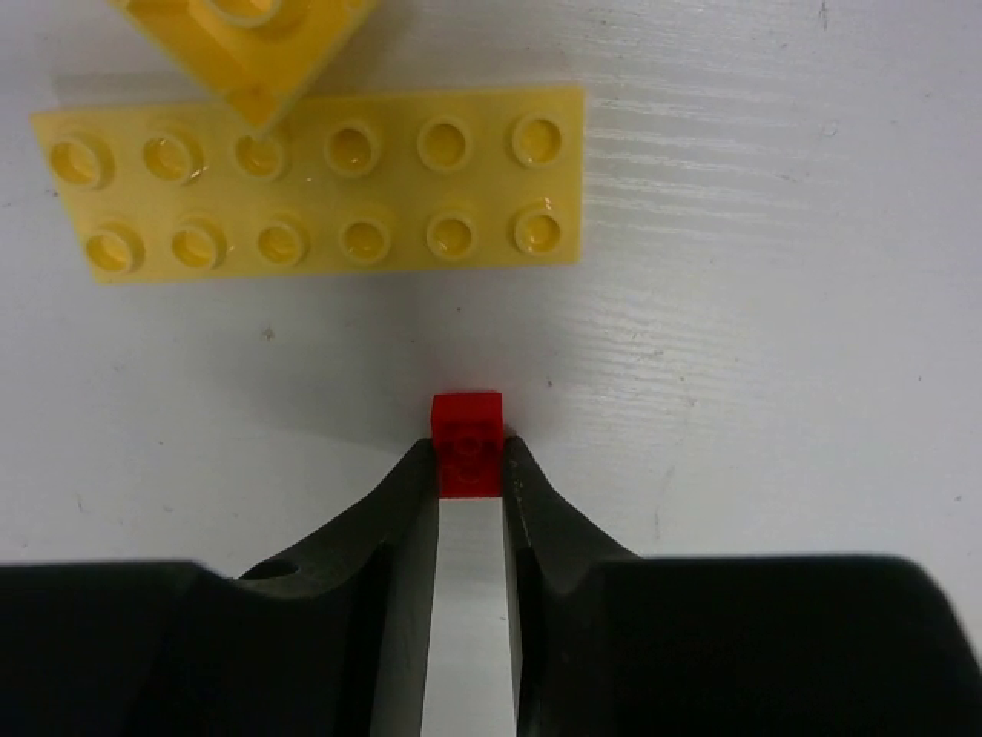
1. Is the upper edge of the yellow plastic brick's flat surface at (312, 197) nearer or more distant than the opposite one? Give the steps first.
Normal (right, down, forward): x=-0.03, y=0.55, z=-0.84
Result: nearer
